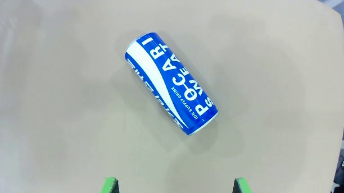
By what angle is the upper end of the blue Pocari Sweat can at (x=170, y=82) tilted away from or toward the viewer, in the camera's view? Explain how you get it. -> Ends: upper (x=135, y=39); lower (x=204, y=126)
Axis, lower to upper (right, down, forward): x=-0.61, y=-0.79, z=0.06
Result: 7° away from the viewer
